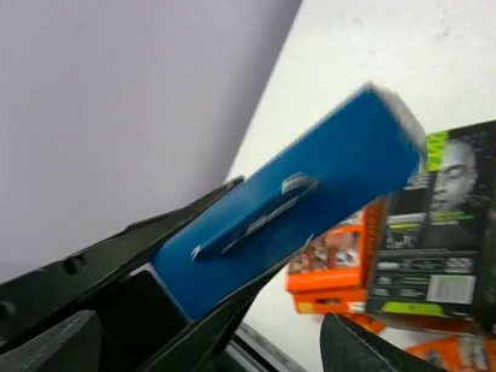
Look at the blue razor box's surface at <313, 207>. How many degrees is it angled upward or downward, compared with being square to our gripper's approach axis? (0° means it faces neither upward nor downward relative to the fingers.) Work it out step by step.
Normal (right, down, forward): (-0.28, 0.18, -0.94)
Fingers: (-0.05, -0.66, 0.75)
Result: 30° up
